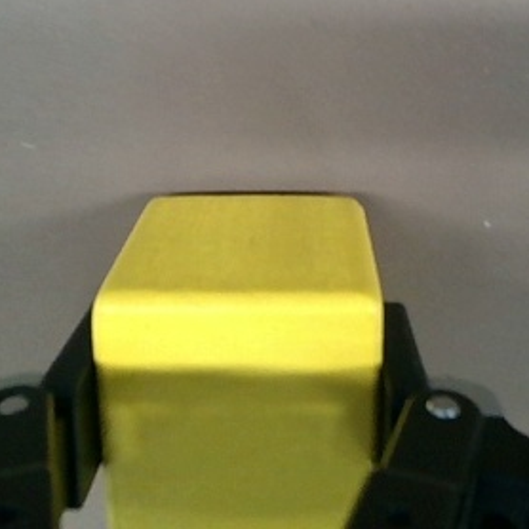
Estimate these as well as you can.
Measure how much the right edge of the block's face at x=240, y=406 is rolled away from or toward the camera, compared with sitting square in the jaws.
0 deg
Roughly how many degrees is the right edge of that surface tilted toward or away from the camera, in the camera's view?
5 deg toward the camera
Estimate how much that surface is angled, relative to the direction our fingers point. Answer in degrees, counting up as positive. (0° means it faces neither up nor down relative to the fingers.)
-2
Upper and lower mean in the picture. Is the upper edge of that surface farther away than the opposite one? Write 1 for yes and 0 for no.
0
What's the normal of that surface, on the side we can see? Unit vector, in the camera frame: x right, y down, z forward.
x=-0.04, y=0.39, z=-0.92
